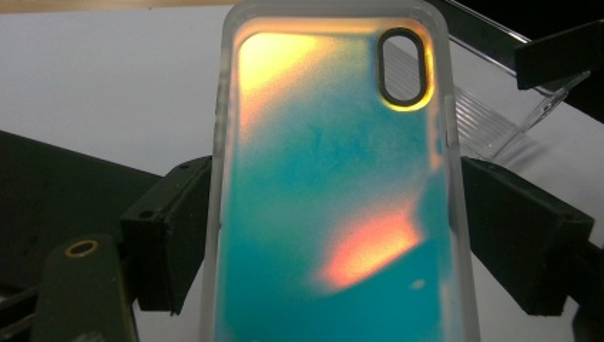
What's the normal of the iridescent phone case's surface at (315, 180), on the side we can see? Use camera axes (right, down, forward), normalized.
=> (-0.05, -0.22, -0.97)
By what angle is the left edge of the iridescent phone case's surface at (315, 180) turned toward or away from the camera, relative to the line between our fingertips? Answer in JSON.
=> {"direction": "away", "degrees": 3}
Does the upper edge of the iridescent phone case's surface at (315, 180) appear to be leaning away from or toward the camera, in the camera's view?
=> away
